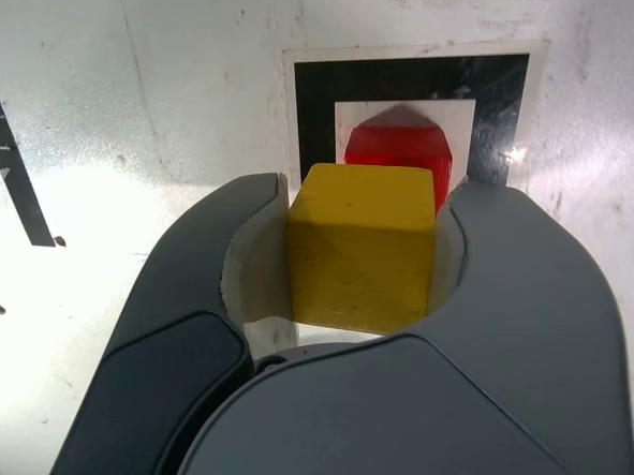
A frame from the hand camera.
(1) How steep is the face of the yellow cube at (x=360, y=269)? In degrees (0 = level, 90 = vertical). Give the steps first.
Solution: Normal (right, down, forward): [-0.21, 0.44, -0.87]
Up: [-0.16, 0.50, -0.85]
Result: 5 deg
